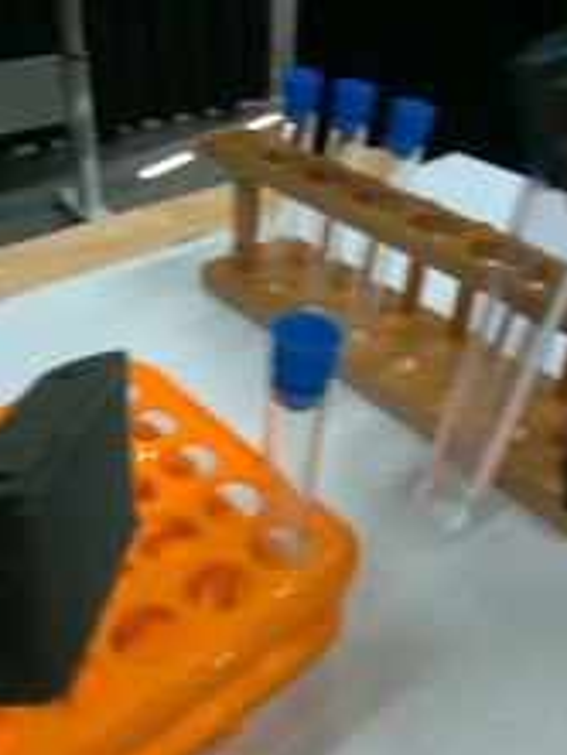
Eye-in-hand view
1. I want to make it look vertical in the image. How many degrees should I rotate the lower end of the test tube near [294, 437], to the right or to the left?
Turn it 6° to the right.
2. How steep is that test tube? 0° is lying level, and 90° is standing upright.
89°.
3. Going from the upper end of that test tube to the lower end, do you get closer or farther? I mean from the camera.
Farther.
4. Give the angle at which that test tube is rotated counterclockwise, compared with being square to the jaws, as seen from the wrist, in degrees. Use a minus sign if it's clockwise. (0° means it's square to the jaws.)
-4
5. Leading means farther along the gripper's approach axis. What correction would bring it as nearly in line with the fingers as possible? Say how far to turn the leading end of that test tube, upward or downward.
Turn it 71° upward.
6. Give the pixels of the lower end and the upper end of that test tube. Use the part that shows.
[281, 565] and [306, 312]
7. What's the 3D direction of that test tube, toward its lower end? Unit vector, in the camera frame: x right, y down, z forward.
x=-0.07, y=0.80, z=0.60
